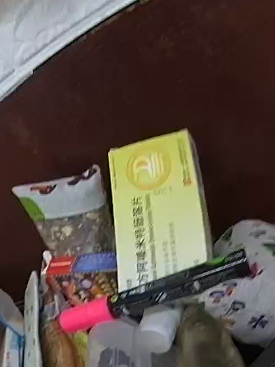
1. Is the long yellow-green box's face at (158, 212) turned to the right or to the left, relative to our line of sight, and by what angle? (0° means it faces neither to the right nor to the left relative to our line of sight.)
19 degrees left.
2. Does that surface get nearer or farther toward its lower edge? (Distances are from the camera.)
Nearer.
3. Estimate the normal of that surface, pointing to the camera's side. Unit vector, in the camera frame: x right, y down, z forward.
(-0.36, -0.43, -0.83)
